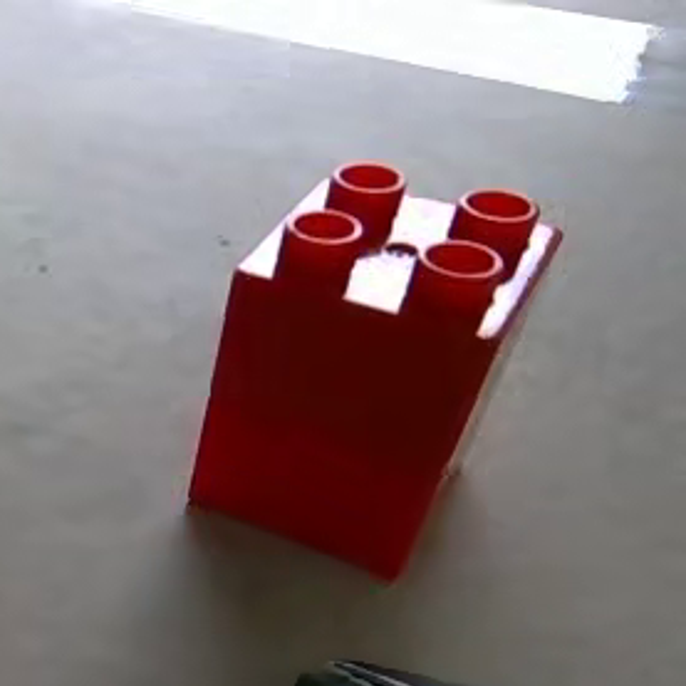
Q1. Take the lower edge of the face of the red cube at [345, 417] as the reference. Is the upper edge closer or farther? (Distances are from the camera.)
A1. Closer.

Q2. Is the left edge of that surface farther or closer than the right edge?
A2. Farther.

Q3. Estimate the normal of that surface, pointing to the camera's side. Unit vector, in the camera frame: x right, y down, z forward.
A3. x=-0.24, y=0.39, z=-0.89

